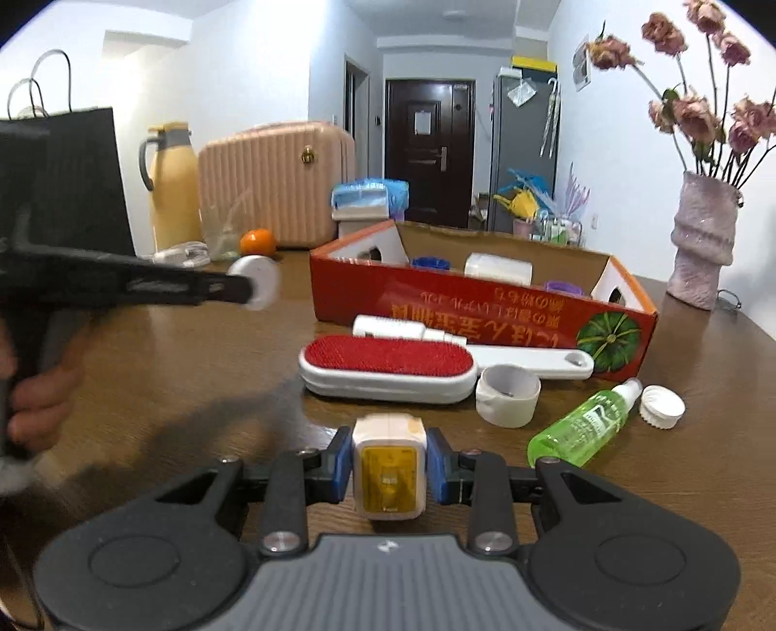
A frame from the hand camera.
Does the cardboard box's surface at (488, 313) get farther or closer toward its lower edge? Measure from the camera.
farther
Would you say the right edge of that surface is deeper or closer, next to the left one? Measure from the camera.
closer
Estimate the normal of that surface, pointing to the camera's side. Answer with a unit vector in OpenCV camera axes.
[-0.39, 0.40, -0.83]
